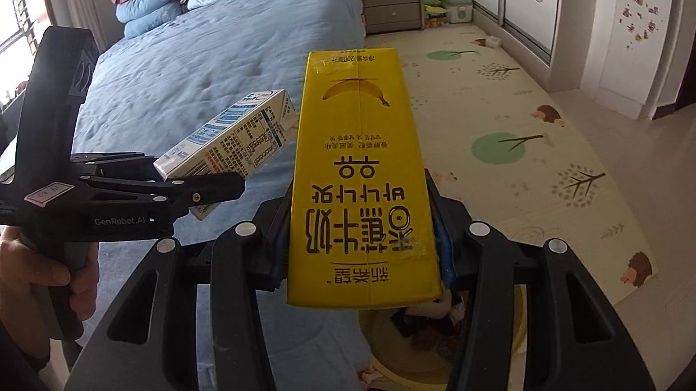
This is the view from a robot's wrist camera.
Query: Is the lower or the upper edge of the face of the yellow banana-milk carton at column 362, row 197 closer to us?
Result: lower
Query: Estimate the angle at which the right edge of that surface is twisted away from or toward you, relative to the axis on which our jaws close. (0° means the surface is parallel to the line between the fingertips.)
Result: 1 deg toward
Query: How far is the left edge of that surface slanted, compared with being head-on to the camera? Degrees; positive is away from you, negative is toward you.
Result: 1
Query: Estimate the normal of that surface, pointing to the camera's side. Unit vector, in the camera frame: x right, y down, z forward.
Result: x=-0.06, y=-0.38, z=-0.93
